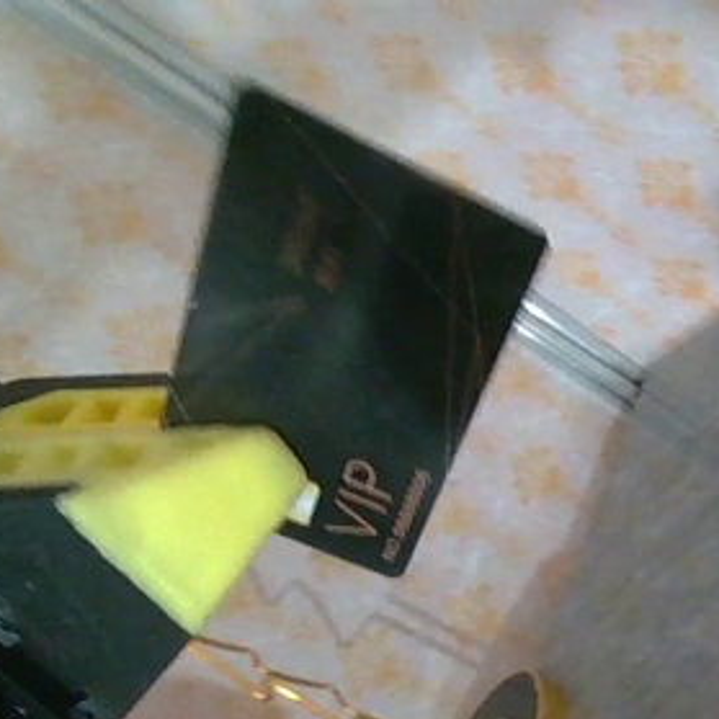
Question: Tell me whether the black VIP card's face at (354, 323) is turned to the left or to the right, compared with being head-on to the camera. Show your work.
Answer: Normal (right, down, forward): x=-0.28, y=0.45, z=-0.85
Result: to the left

